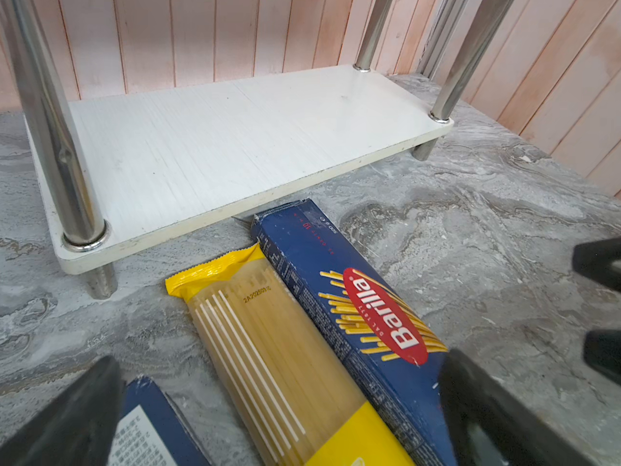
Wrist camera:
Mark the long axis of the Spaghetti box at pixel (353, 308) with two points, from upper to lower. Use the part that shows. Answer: (275, 198) and (461, 458)
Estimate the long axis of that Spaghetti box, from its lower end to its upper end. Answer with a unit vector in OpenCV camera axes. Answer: [-0.56, -0.70, 0.44]
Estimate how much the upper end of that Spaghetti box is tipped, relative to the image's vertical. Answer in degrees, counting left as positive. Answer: 36
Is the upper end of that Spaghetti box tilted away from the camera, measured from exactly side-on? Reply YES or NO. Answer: YES
